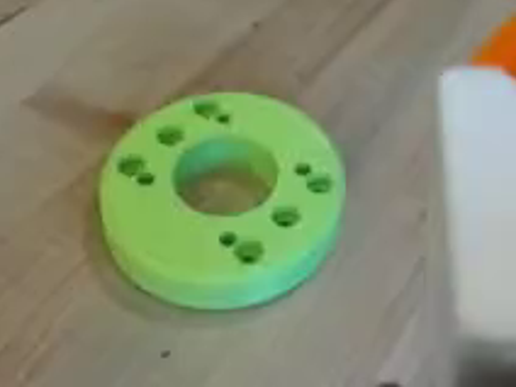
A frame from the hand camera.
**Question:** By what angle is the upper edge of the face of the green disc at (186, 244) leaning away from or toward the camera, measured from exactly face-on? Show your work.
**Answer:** Normal (right, down, forward): x=0.01, y=-0.62, z=-0.78
Result: 36° away

